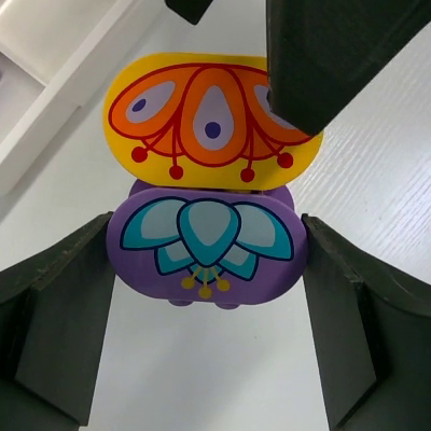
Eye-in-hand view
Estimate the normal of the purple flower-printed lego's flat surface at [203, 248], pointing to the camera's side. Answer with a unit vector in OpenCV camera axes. (-0.03, 0.37, -0.93)
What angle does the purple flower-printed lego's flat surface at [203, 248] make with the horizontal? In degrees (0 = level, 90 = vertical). 17°.
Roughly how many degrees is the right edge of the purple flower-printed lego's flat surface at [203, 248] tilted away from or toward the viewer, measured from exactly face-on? Toward the viewer by 4°.
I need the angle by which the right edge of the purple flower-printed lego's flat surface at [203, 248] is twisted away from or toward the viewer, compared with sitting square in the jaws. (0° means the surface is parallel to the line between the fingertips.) Toward the viewer by 1°.
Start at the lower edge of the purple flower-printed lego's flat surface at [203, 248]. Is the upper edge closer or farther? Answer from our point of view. Closer.
